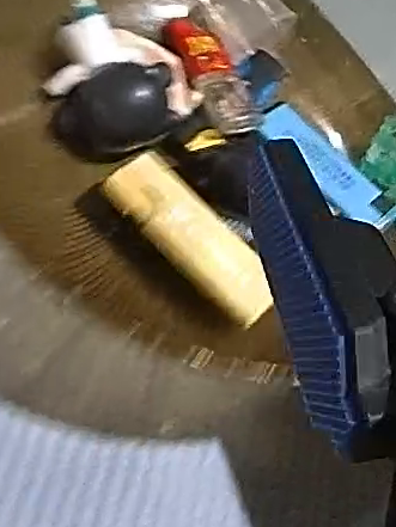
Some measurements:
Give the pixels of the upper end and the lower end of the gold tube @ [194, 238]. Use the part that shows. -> [120, 163] and [268, 312]
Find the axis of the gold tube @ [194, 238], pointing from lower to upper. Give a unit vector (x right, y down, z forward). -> [-0.70, -0.72, -0.02]
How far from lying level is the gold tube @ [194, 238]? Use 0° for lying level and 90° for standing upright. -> 7 deg
